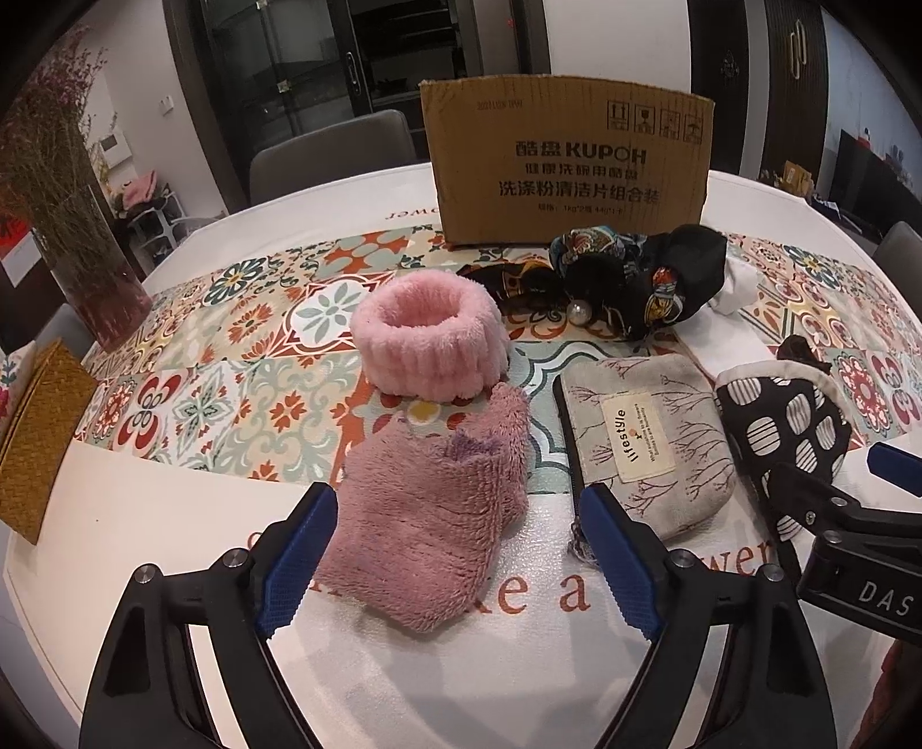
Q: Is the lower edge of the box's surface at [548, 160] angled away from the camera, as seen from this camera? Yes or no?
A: yes
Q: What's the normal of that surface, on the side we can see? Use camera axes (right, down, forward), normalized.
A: x=-0.12, y=0.75, z=-0.65
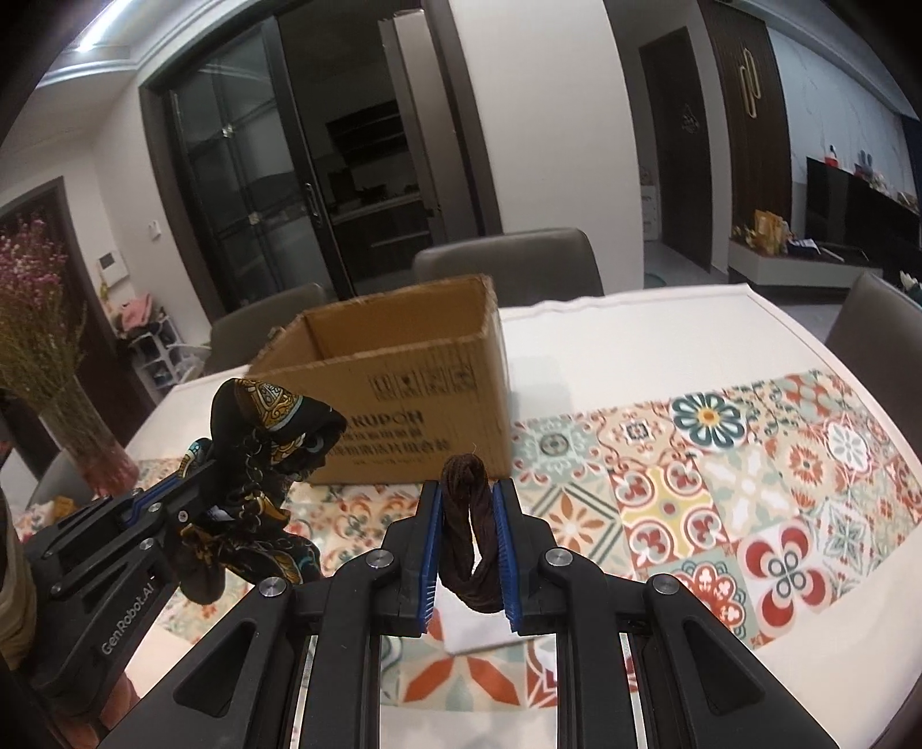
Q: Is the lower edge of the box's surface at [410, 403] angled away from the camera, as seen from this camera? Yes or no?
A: yes
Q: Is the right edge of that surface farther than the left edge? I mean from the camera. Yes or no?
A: no
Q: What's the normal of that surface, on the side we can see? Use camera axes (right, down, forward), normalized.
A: x=-0.10, y=0.57, z=-0.82
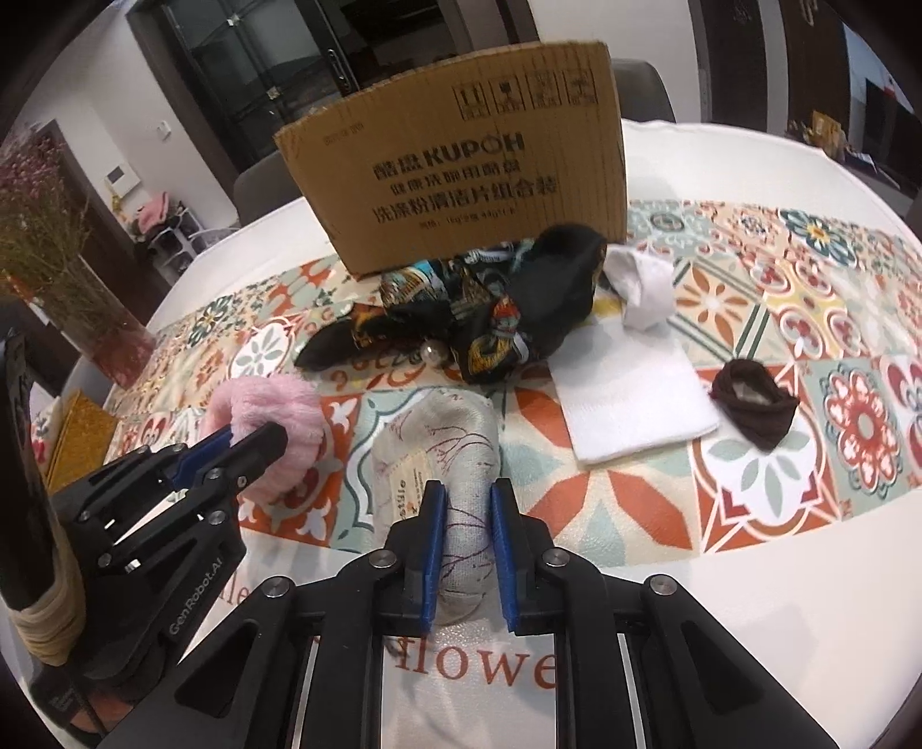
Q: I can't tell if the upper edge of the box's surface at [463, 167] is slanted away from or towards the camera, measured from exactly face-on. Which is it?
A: towards the camera
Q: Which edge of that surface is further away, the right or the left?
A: the left edge
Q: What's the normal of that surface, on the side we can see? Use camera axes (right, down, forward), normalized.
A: x=-0.16, y=0.81, z=-0.56
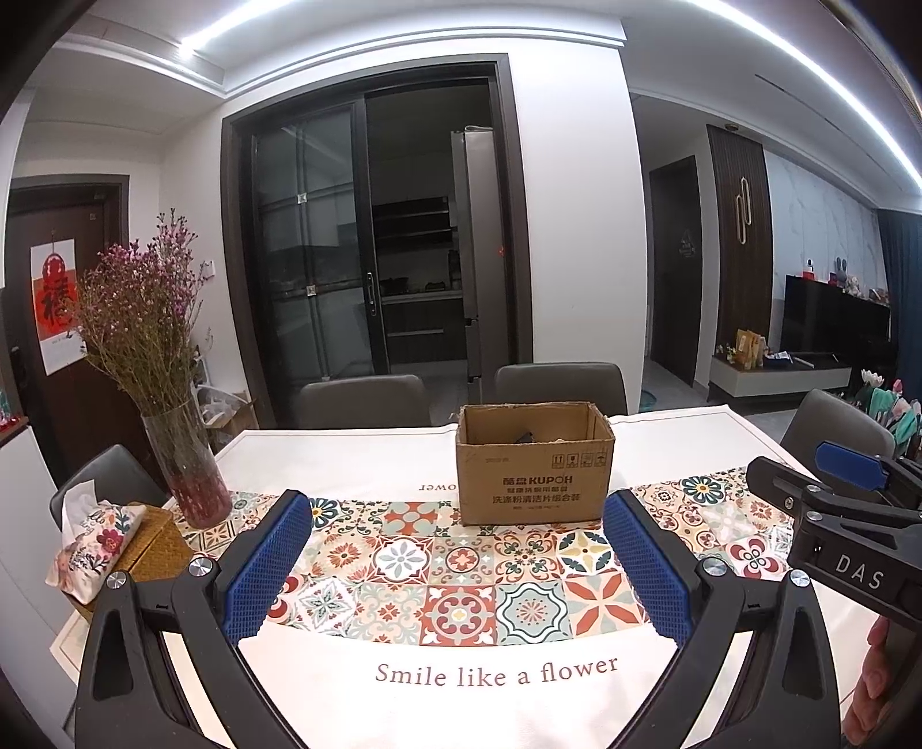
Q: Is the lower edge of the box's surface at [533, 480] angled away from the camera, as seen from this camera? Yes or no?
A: yes
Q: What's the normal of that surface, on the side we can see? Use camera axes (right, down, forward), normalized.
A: x=-0.10, y=0.32, z=-0.94
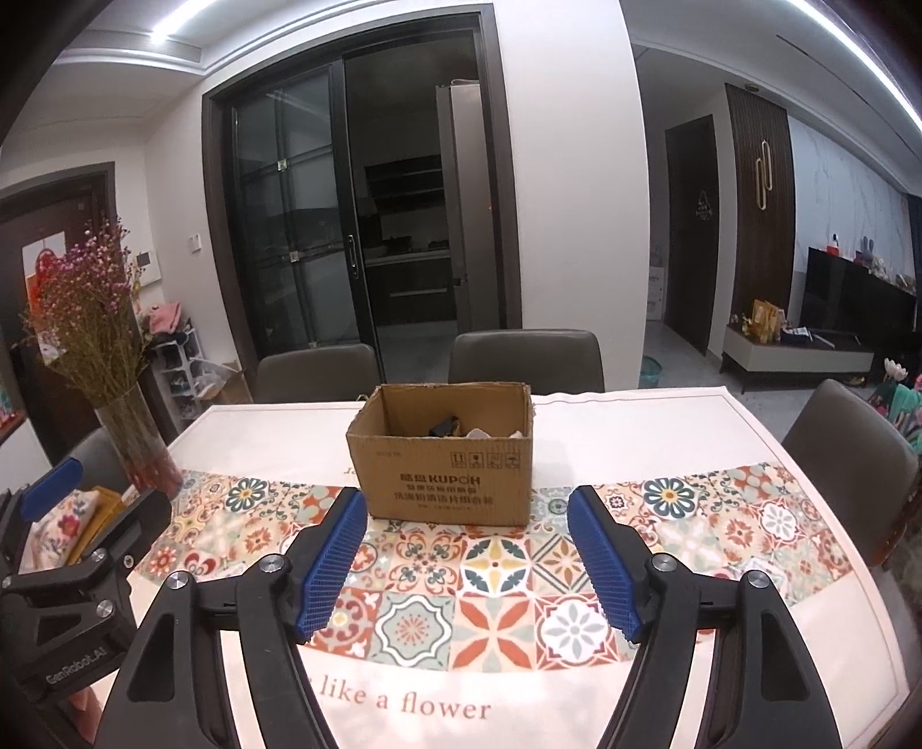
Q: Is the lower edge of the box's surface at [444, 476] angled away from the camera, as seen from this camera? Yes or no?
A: yes
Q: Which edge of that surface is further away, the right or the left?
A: the left edge
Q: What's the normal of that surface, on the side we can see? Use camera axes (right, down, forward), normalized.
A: x=-0.15, y=0.42, z=-0.89
